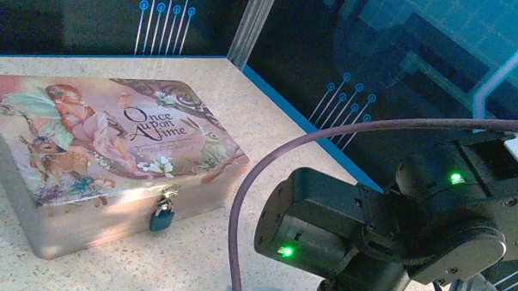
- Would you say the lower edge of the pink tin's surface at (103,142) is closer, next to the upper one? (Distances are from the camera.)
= yes
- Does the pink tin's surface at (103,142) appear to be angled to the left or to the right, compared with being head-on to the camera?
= right
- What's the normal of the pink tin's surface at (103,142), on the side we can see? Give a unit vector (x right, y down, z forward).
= (0.43, -0.73, -0.53)
